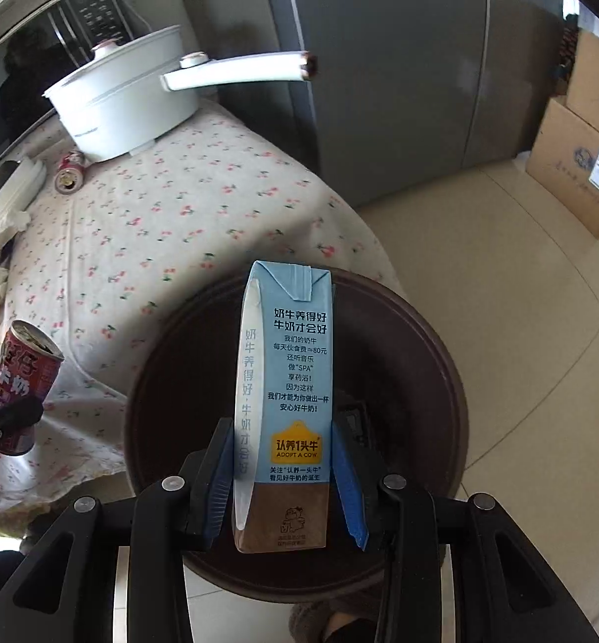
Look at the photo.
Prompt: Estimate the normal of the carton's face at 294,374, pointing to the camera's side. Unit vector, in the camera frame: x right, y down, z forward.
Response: (0.27, -0.38, -0.88)

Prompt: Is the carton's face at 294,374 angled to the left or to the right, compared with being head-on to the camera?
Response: To the right.

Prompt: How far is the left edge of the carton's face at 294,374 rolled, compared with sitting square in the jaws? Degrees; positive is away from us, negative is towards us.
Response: -13

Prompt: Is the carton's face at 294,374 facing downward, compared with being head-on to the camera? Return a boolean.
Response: False

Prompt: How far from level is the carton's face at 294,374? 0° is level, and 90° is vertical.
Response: 22 degrees.

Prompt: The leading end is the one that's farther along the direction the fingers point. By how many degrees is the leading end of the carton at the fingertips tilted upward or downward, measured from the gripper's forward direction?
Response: 59 degrees upward.

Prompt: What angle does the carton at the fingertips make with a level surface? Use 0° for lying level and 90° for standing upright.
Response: 3 degrees.

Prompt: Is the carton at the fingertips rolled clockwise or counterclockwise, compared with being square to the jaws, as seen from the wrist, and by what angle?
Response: 1 degree counterclockwise.

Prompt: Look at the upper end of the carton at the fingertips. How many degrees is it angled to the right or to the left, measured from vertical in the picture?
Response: 1 degree to the left.

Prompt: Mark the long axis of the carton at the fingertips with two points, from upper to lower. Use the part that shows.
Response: 283,261 and 287,555

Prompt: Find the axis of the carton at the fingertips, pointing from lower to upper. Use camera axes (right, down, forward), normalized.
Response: (-0.03, -0.93, 0.36)

